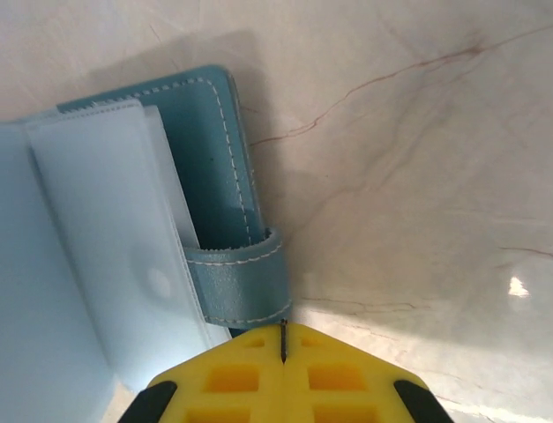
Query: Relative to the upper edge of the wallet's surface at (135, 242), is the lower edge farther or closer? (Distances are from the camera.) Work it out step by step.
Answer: Normal (right, down, forward): x=-0.40, y=0.33, z=-0.86
Result: farther
